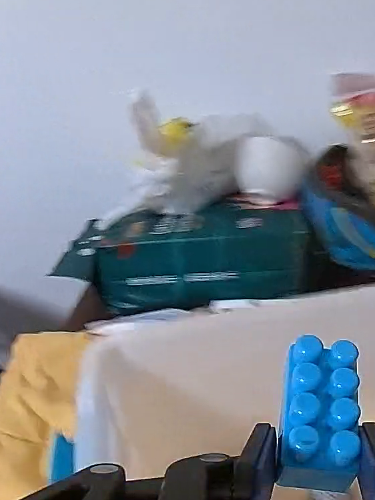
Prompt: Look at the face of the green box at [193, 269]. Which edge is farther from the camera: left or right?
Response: Left

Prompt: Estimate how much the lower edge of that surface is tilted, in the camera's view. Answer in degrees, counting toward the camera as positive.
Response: -18

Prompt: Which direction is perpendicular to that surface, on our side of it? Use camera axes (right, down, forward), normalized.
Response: x=-0.16, y=0.27, z=-0.95

